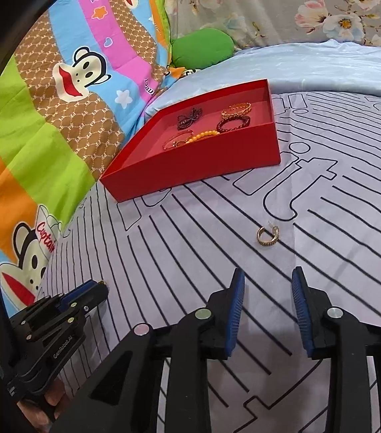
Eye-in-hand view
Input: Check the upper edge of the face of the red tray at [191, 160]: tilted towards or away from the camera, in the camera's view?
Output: Towards
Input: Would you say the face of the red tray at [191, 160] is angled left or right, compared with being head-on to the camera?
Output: Left
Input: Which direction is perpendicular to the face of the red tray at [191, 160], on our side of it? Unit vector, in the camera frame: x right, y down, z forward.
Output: [-0.18, 0.78, -0.60]
